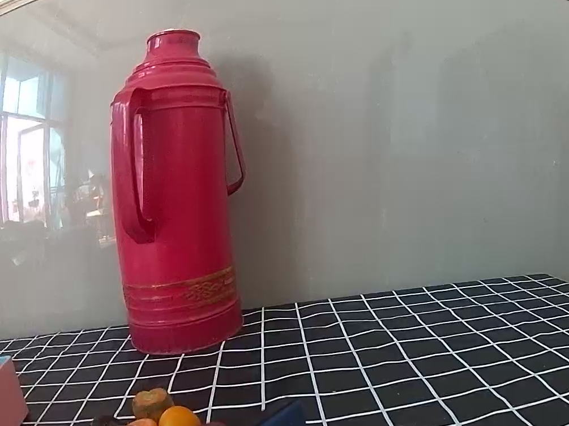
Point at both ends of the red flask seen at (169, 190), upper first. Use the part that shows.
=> (177, 30) and (188, 351)
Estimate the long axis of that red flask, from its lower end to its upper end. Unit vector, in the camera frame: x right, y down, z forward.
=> x=-0.04, y=-0.99, z=-0.11
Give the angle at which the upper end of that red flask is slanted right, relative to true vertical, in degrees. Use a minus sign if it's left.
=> 2
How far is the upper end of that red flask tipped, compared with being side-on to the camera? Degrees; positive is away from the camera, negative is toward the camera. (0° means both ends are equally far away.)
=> -2
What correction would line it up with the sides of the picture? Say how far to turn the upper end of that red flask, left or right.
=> turn it right by 2°
